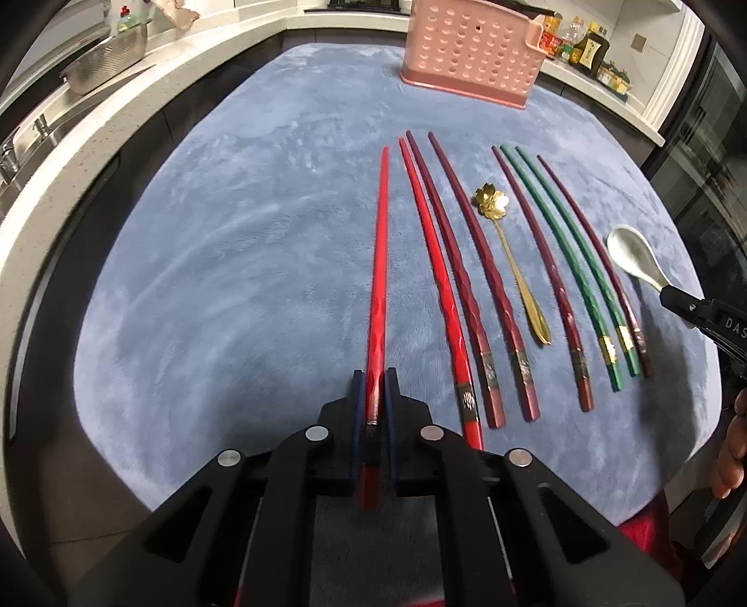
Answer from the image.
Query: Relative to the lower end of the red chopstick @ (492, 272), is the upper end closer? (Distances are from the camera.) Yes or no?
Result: no
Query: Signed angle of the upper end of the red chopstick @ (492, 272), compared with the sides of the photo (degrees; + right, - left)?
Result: -20
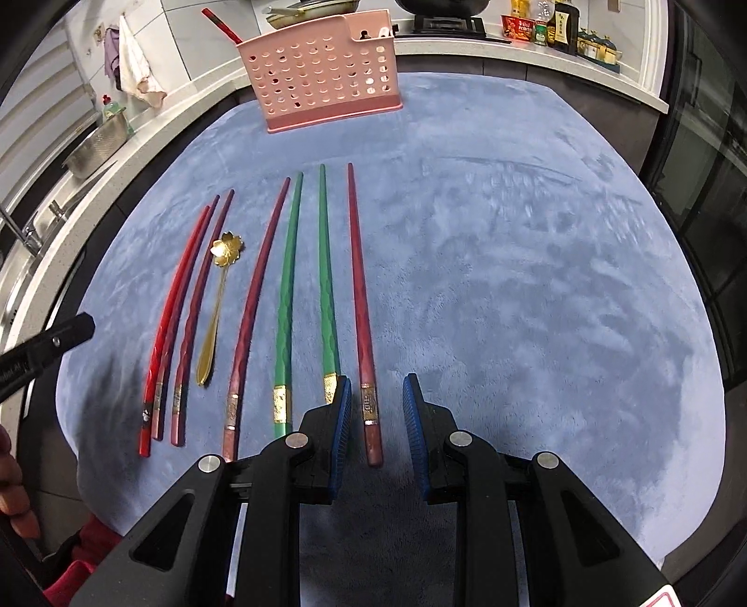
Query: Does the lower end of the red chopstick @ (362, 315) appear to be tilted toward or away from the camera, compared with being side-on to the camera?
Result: toward
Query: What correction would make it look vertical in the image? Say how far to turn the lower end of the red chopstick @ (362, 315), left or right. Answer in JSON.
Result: {"turn": "left", "degrees": 5}
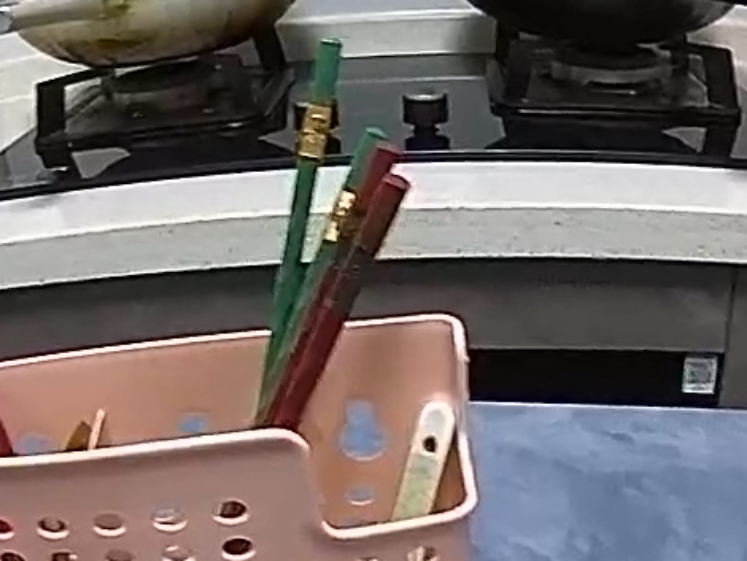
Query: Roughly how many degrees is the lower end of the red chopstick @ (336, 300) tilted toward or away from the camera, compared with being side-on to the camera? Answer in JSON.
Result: {"direction": "away", "degrees": 34}
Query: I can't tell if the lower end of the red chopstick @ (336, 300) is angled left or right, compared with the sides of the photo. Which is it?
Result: left
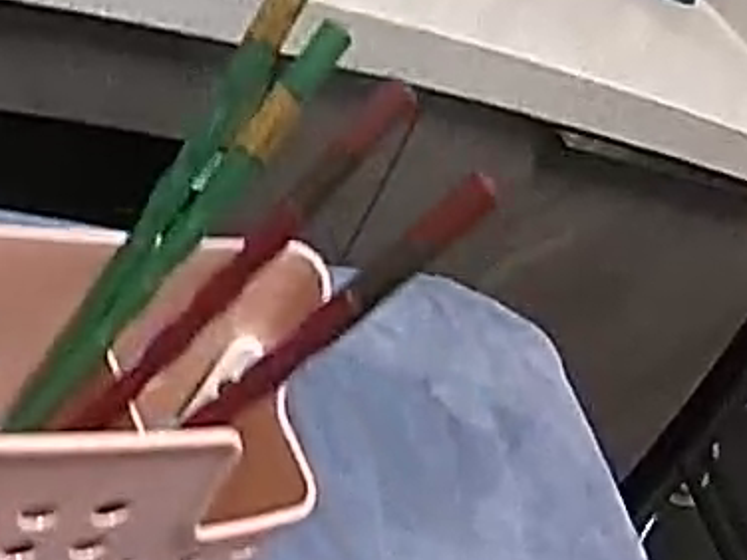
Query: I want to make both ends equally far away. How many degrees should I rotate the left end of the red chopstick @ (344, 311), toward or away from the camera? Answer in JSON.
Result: {"turn": "toward", "degrees": 13}
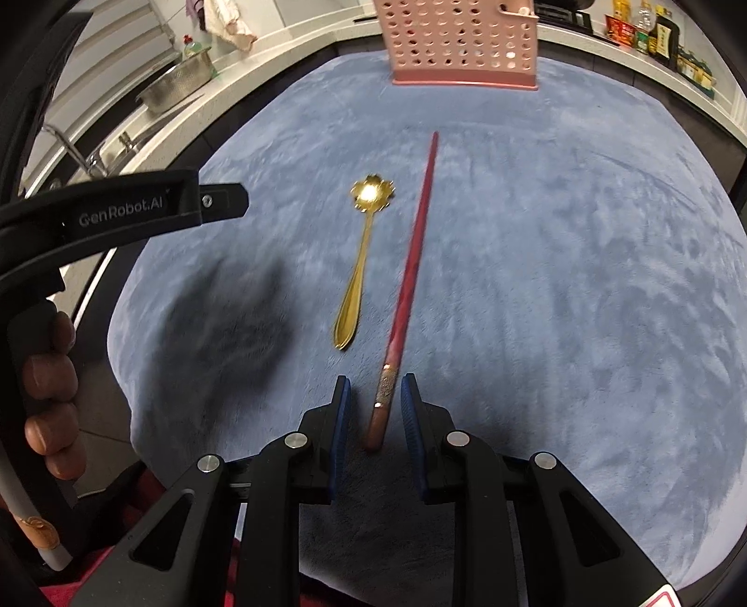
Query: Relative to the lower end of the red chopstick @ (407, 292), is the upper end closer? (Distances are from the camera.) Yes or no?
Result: no
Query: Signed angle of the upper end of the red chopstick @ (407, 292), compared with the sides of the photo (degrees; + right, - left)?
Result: 11
